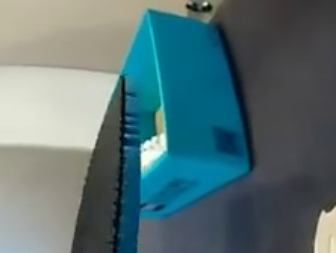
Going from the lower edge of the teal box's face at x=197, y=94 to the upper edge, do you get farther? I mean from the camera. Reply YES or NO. YES
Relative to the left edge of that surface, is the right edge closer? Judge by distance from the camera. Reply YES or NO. NO
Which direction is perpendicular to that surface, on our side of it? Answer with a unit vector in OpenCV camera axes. [0.39, -0.47, -0.79]
